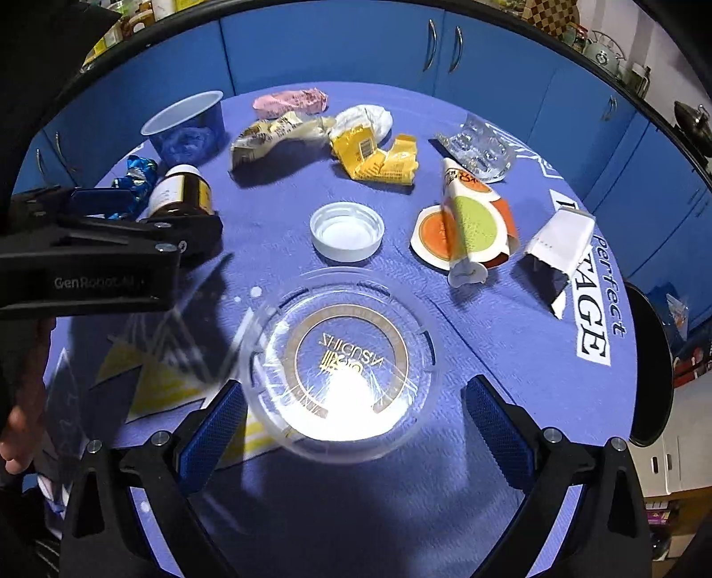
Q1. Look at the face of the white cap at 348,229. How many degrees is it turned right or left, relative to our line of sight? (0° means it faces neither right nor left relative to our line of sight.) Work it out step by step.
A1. Normal (right, down, forward): x=0.03, y=-0.44, z=-0.90
Result: 0°

